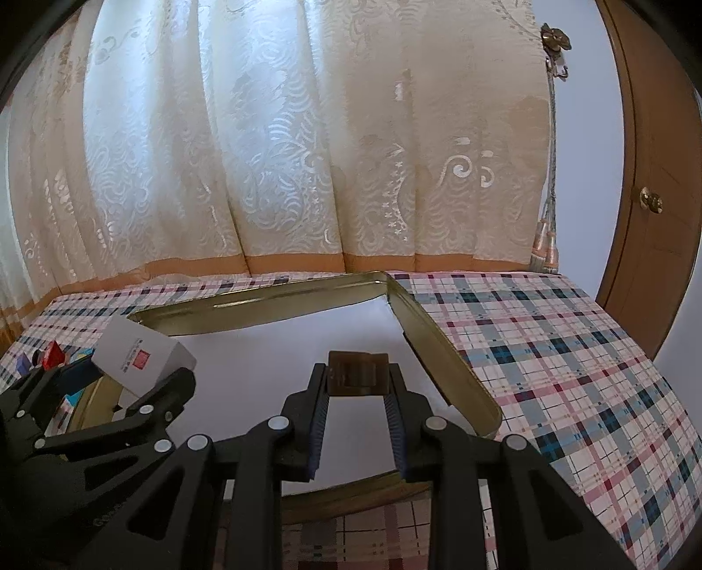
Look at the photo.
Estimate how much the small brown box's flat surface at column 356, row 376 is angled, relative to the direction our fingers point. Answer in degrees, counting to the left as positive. 1
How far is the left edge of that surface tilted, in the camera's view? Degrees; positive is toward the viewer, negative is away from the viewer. 0
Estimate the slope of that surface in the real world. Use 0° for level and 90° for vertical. 49°
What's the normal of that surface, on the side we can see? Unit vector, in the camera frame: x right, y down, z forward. x=-0.02, y=-0.22, z=-0.97
